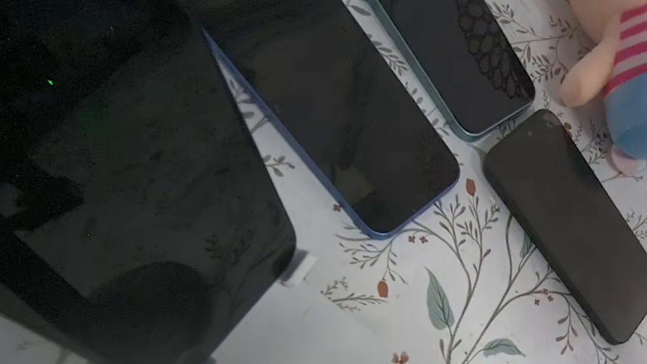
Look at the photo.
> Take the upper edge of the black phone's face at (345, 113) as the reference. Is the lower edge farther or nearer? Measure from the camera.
Nearer
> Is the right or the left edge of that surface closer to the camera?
The left edge
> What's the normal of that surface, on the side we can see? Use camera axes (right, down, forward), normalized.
x=0.09, y=-0.47, z=-0.88
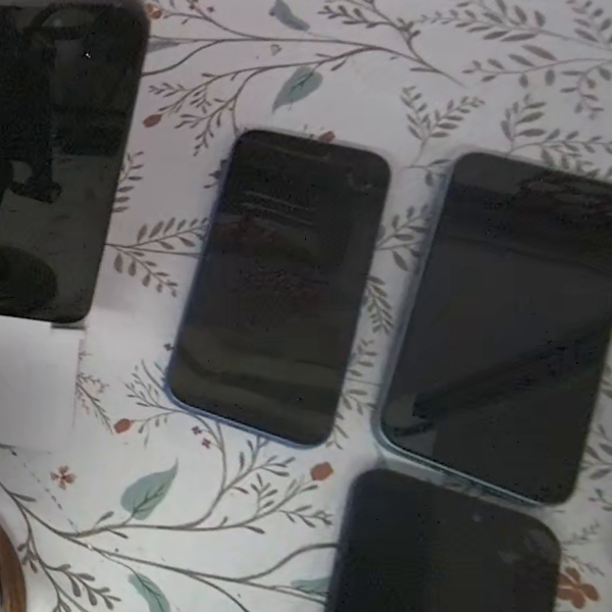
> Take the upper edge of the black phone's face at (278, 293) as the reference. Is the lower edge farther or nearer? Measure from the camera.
Nearer
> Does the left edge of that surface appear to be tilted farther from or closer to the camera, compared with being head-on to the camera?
Closer to the camera
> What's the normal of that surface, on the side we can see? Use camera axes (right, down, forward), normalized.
x=0.31, y=-0.32, z=-0.90
